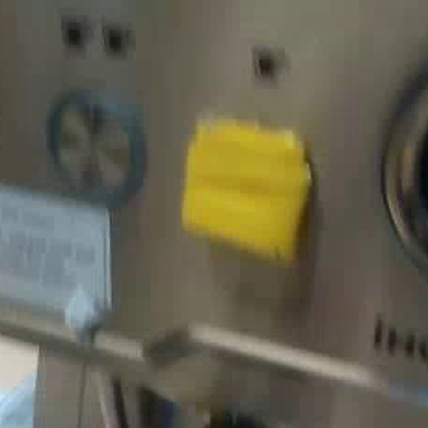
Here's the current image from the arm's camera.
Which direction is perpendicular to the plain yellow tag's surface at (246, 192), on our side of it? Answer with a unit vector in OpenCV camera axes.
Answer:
(-0.36, 0.29, -0.89)
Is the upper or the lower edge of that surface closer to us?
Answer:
The upper edge
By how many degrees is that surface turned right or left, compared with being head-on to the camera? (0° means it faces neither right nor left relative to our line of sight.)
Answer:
21° left
